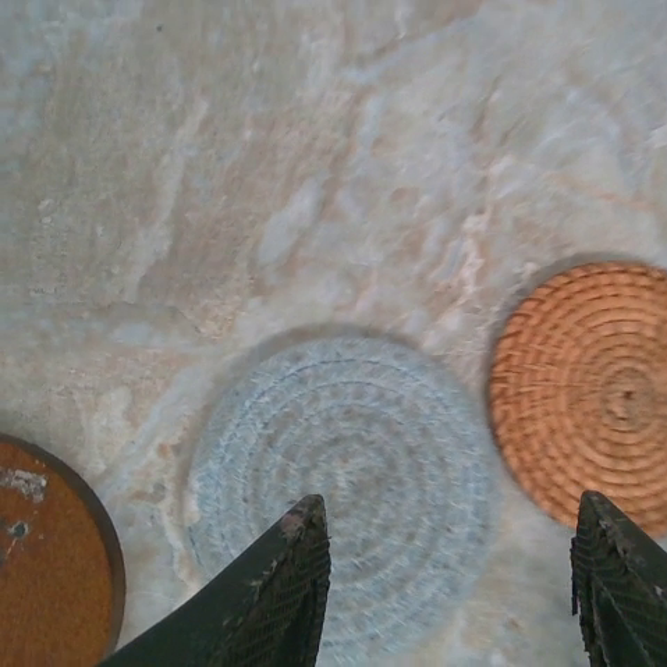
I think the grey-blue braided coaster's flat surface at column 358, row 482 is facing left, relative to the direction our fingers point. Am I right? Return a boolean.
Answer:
False
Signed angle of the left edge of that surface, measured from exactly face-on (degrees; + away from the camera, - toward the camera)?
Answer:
-3
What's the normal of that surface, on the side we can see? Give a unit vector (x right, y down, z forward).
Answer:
(0.01, -0.13, -0.99)
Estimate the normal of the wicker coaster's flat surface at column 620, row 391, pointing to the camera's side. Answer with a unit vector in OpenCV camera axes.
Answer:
(0.01, -0.13, -0.99)
